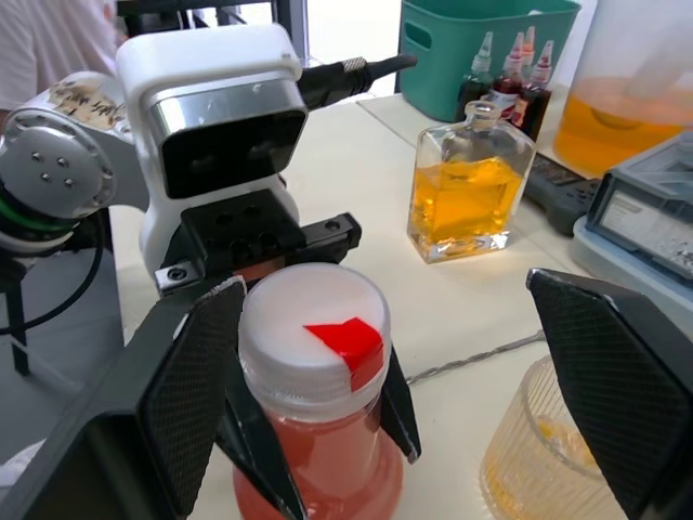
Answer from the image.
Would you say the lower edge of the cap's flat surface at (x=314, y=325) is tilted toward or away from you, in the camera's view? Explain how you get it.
Normal (right, down, forward): [0.01, -0.80, -0.60]
Result: Toward

